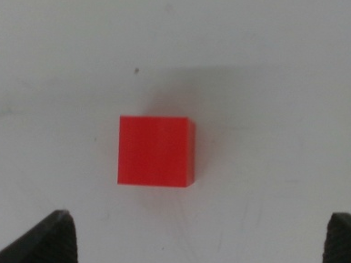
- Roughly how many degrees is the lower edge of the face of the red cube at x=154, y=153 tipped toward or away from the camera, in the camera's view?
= 2° toward the camera.
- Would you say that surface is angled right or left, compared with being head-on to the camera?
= Left.
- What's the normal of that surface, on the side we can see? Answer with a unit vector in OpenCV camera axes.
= (-0.12, -0.08, -0.99)
